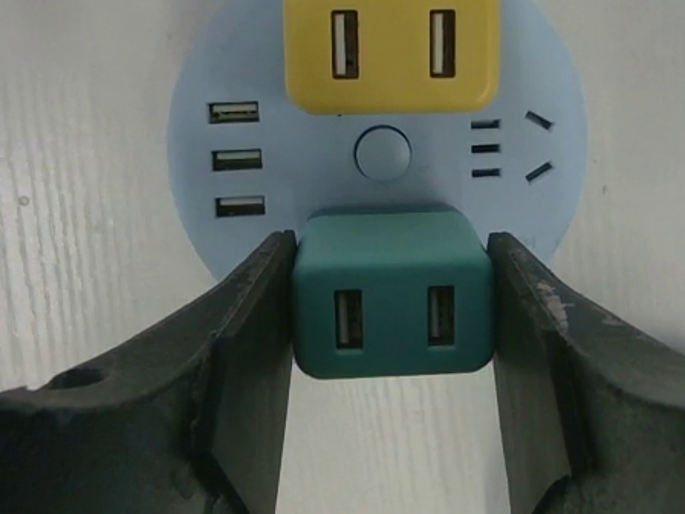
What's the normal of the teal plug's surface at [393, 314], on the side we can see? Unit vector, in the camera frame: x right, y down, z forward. (0.02, 0.25, -0.97)
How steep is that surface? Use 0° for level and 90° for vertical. 12 degrees
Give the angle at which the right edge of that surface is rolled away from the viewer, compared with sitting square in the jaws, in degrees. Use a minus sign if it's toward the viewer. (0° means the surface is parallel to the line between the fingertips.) 6
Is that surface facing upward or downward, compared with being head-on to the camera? downward
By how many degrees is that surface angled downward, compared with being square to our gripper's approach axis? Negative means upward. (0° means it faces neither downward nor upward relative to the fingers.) -44
